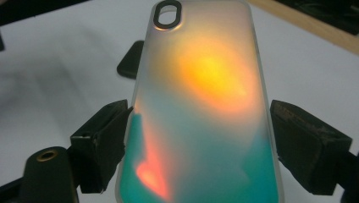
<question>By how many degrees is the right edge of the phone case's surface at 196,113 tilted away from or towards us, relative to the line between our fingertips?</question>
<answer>towards by 4°</answer>
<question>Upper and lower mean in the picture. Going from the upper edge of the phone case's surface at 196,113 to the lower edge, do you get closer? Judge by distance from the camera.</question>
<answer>yes</answer>
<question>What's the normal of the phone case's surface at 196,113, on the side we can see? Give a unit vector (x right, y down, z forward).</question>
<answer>[-0.06, -0.41, -0.91]</answer>
